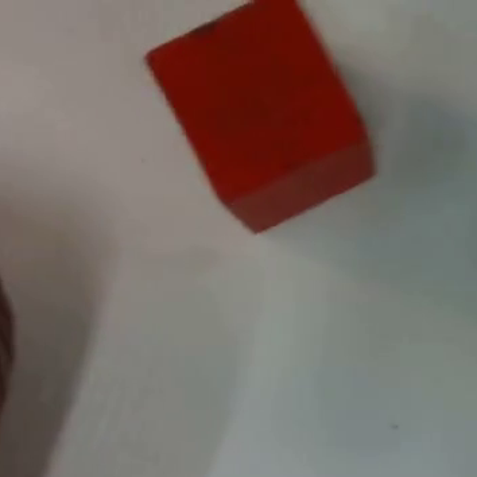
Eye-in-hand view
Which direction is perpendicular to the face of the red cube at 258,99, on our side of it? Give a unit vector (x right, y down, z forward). (-0.18, -0.20, -0.96)
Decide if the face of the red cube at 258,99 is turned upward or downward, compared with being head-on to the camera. Up
